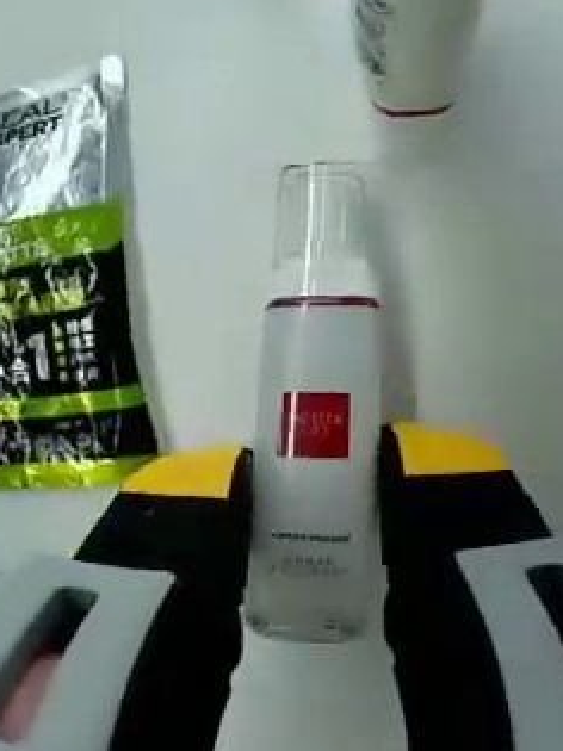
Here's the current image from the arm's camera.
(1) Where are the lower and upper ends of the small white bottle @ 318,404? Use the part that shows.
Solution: 305,640 and 323,163
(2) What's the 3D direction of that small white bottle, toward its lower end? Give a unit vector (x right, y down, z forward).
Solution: (-0.06, 0.97, -0.25)
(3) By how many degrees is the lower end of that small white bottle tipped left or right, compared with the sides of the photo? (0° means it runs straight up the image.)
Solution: left by 2 degrees
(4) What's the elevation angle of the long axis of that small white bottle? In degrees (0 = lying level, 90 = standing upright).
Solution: 12 degrees
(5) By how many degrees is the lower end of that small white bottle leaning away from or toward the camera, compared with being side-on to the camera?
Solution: toward by 15 degrees
